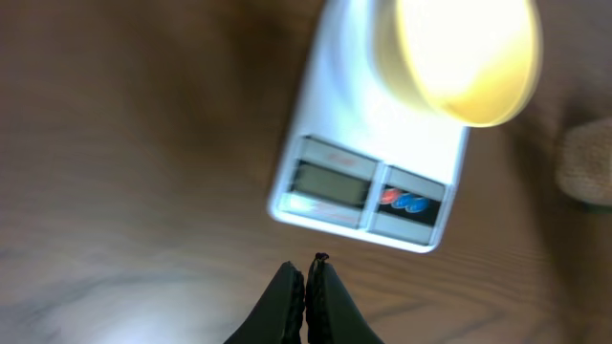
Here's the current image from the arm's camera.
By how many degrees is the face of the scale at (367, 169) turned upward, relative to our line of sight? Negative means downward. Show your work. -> Normal (right, down, forward): (0.35, 0.10, -0.93)
Result: -6
